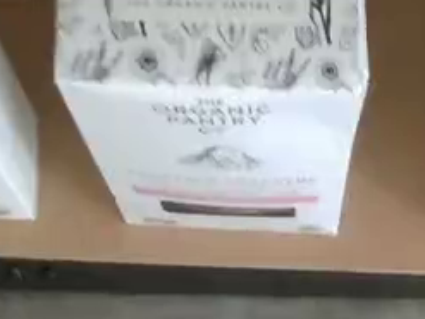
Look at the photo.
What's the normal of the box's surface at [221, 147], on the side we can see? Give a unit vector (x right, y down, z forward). [-0.04, 0.93, -0.37]
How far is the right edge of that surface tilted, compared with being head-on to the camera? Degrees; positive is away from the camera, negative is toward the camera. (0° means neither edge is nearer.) -6
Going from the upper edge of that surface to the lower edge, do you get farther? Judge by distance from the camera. Yes.
